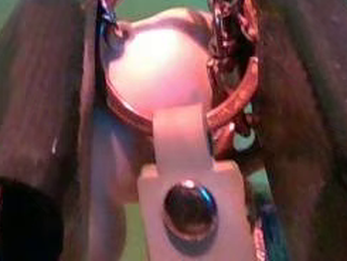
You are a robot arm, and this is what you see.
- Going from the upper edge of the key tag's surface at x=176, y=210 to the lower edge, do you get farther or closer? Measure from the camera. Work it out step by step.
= Normal (right, down, forward): (-0.10, 0.08, -0.99)
Result: farther
